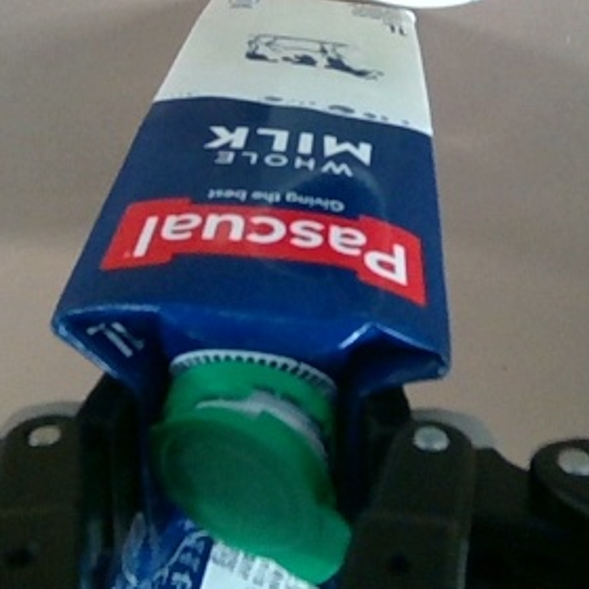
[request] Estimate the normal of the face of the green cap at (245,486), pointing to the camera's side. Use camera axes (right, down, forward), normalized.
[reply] x=-0.27, y=0.54, z=-0.80
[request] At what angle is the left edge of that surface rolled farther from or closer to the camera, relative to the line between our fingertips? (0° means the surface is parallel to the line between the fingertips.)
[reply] Farther by 15°.
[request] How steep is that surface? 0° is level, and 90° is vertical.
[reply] 14°.
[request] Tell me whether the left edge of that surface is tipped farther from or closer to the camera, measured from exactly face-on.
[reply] Farther.
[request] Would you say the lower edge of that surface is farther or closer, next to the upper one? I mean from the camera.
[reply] Farther.
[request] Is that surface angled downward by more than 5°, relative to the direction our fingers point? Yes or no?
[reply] Yes.
